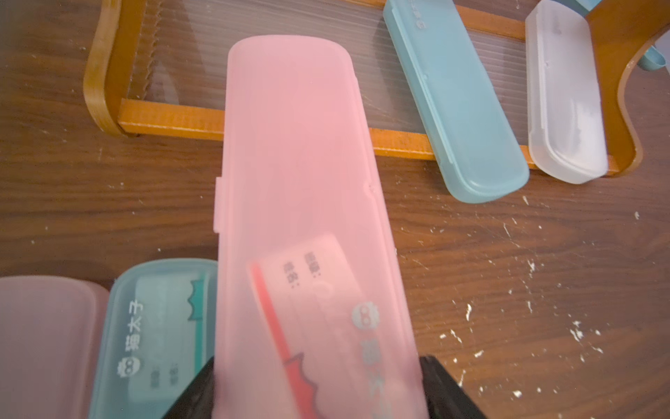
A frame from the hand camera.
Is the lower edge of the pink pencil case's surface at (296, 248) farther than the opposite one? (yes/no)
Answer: No
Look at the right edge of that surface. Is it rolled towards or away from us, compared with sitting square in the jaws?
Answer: Away from us
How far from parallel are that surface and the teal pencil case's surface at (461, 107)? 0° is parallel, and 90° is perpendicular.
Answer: 6°
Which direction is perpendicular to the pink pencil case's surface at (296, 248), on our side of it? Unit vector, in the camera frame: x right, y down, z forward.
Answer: (0.14, -0.43, -0.89)
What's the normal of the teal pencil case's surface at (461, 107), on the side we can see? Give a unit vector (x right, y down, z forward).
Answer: (0.18, -0.34, -0.92)
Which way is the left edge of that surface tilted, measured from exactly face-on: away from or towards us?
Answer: Towards us
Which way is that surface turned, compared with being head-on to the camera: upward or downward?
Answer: Upward
